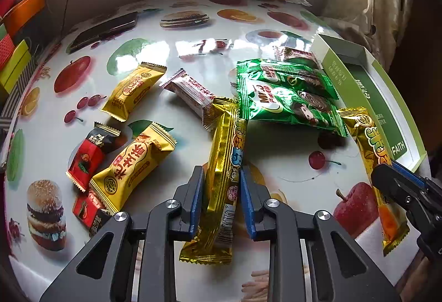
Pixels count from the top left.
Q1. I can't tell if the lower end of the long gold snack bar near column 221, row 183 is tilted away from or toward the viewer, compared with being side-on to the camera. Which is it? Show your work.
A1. Ends: lower column 208, row 266; upper column 233, row 98
Axis, upper to lower (right, down, forward): (-0.14, 0.93, -0.35)
Result: toward

